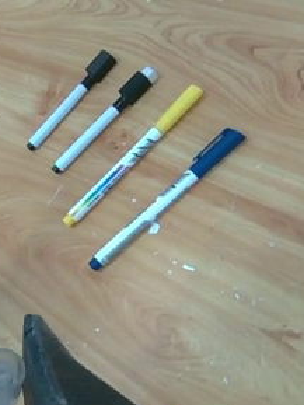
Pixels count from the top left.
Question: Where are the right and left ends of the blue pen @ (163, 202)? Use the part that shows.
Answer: (240, 131) and (92, 268)

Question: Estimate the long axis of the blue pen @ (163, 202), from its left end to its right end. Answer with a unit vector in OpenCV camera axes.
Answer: (0.72, -0.69, 0.01)

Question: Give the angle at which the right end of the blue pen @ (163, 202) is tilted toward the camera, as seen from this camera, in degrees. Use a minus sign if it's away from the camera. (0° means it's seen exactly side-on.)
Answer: -1

